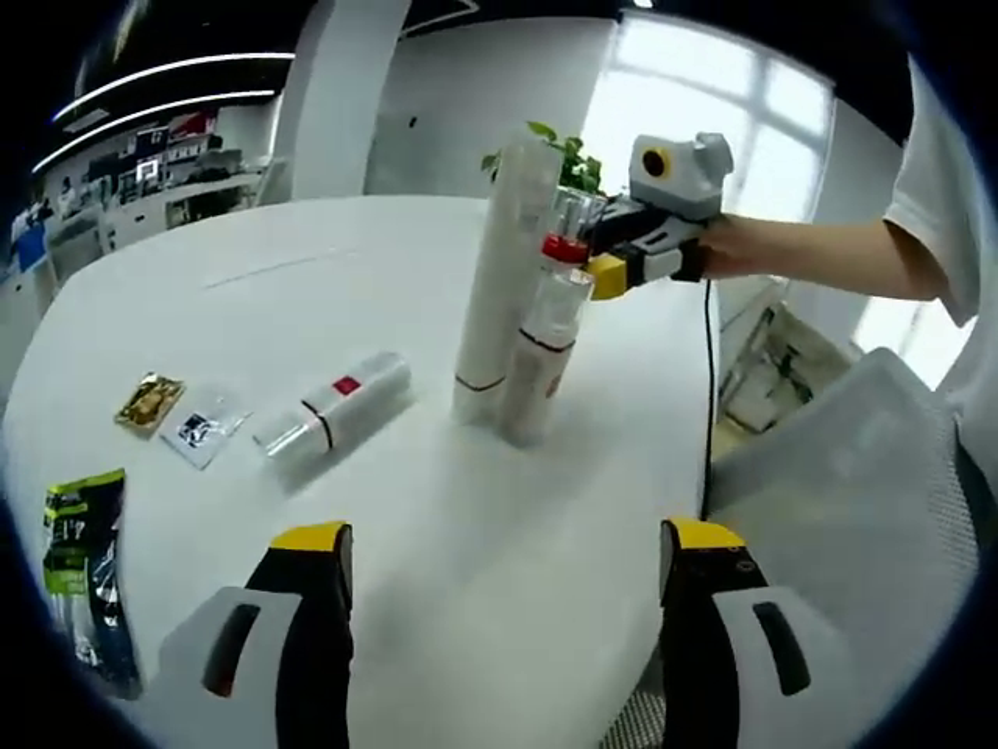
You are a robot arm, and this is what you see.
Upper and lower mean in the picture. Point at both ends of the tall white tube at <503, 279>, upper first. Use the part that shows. <539, 139> and <470, 422>
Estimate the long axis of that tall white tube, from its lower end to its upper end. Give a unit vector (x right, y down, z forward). [0.22, -0.82, -0.53]
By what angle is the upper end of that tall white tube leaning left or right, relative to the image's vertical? right by 14 deg
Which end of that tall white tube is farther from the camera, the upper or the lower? the lower end
